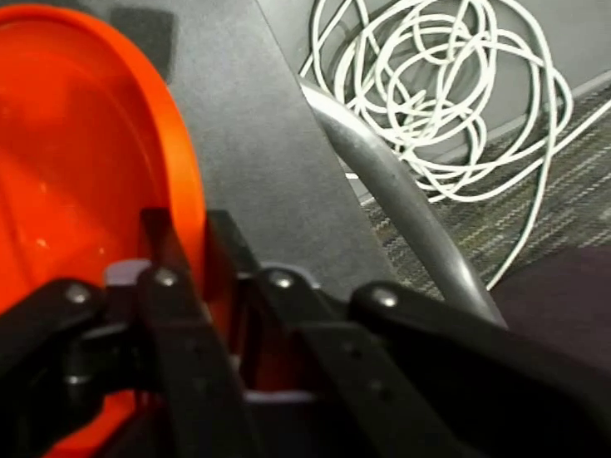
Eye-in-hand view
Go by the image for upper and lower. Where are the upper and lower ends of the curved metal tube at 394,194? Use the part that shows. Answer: 306,76 and 494,329
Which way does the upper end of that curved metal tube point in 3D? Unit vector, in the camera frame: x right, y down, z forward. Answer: x=-0.49, y=-0.62, z=-0.61
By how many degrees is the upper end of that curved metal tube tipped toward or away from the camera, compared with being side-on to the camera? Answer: 42 degrees toward
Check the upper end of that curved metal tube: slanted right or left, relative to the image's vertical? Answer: left
